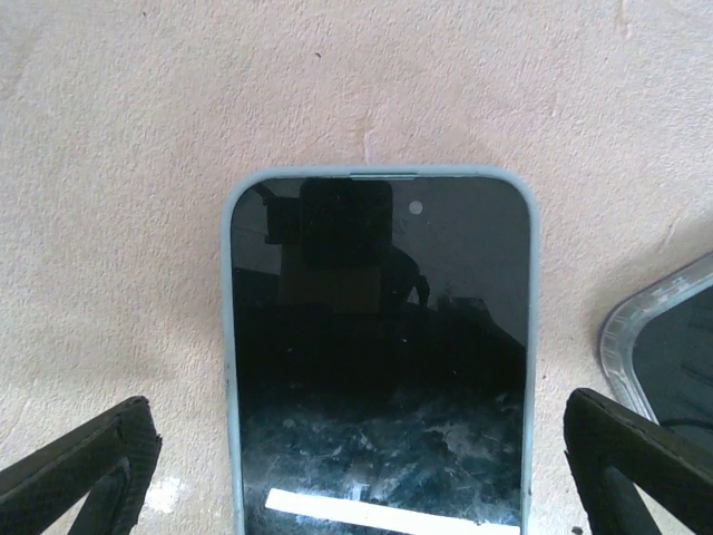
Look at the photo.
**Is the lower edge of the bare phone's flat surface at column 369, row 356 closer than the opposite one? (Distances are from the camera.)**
no

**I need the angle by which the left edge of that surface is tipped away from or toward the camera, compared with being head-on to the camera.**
5 deg toward the camera

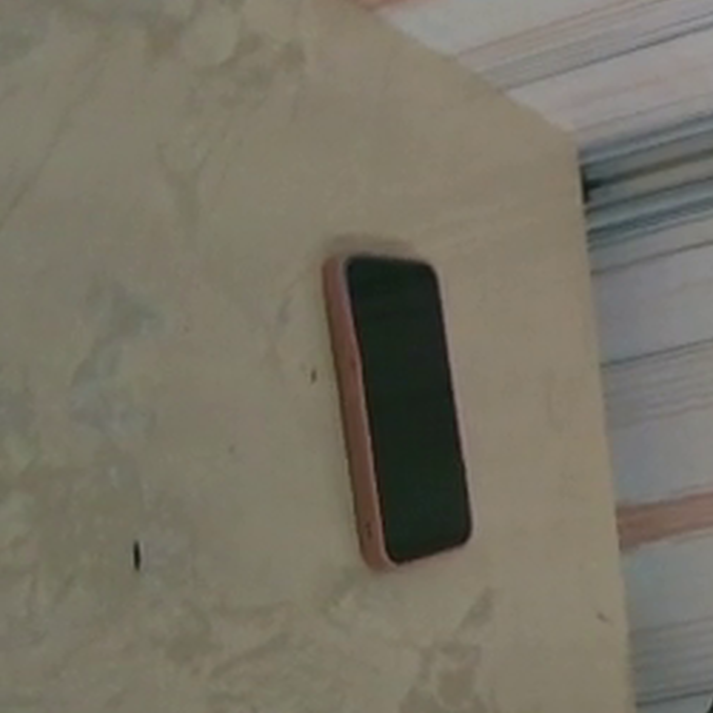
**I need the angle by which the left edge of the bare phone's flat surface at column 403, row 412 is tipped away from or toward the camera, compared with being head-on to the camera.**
53 deg toward the camera

